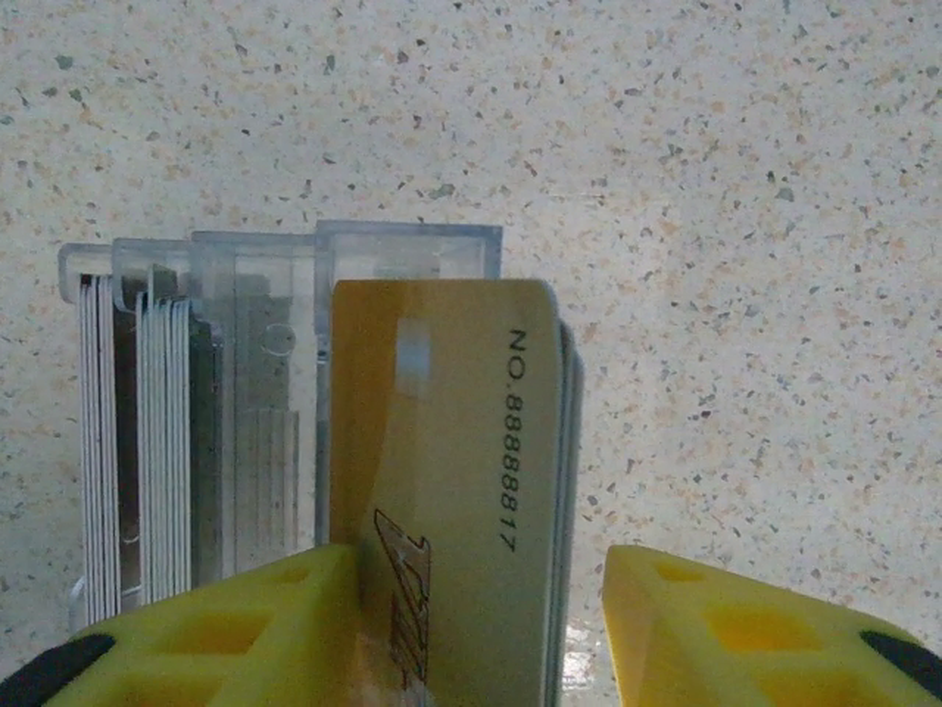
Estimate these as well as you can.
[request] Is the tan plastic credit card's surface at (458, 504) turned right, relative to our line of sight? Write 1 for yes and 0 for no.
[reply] 0
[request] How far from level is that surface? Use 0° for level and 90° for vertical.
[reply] 48°
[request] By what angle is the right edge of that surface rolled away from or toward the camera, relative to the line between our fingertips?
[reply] toward by 44°
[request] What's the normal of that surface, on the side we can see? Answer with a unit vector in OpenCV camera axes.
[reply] (-0.71, 0.03, -0.71)
